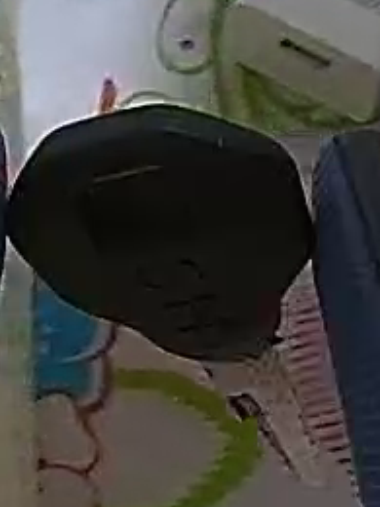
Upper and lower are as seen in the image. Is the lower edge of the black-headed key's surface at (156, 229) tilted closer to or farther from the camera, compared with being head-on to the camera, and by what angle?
8° farther

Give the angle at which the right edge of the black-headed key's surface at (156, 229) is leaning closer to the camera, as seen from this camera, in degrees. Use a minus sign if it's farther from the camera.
-5

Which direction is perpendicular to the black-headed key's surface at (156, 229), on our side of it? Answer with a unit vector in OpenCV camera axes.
[0.11, 0.16, -0.98]

